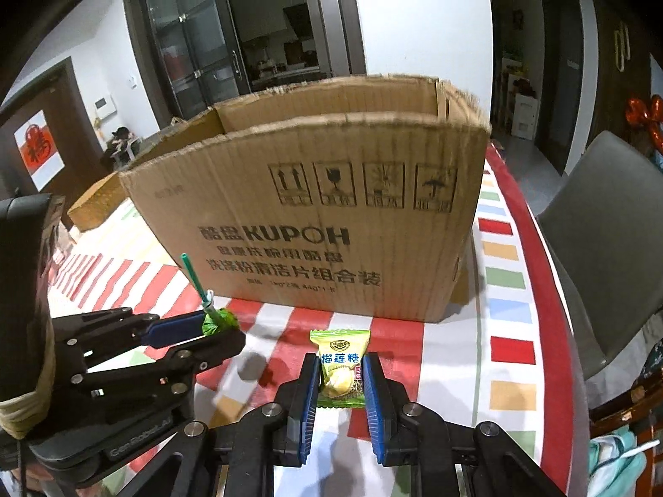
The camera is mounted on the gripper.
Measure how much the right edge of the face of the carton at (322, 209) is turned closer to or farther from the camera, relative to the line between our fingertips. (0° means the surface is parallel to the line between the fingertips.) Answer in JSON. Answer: {"direction": "closer", "degrees": 13}
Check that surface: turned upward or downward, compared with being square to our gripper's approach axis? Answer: Down
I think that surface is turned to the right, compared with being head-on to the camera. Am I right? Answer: No
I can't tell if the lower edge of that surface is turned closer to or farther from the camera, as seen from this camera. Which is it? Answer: Farther
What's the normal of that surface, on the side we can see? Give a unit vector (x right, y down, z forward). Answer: (-0.24, 0.72, -0.65)
